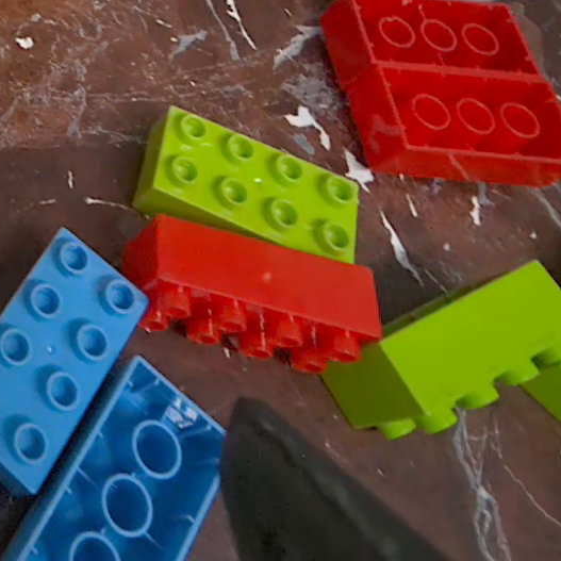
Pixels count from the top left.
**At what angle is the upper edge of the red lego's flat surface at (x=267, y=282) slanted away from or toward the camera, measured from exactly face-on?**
away from the camera by 20 degrees

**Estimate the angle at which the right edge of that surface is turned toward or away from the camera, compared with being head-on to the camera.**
away from the camera by 31 degrees

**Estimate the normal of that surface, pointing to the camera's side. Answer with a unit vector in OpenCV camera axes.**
x=0.50, y=-0.30, z=-0.81

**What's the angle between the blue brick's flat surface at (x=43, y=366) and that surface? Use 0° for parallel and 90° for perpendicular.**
1 degree

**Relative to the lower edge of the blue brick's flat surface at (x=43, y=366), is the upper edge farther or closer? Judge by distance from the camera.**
farther

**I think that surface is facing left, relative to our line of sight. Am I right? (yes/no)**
no

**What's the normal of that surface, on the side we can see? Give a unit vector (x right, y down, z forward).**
x=0.49, y=-0.31, z=-0.81

